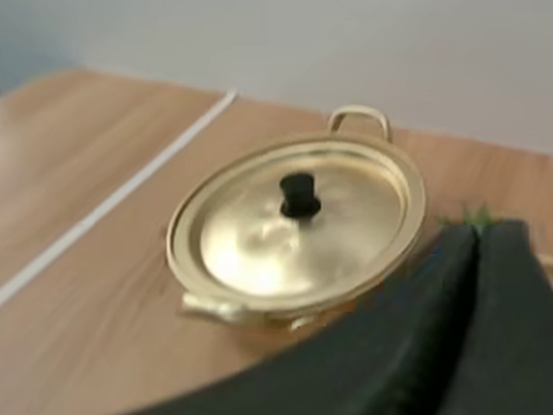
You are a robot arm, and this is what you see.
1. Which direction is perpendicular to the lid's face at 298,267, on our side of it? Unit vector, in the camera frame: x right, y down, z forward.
[-0.19, -0.74, -0.64]
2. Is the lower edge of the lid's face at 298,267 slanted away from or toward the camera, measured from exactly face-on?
toward
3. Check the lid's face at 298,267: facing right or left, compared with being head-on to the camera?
left
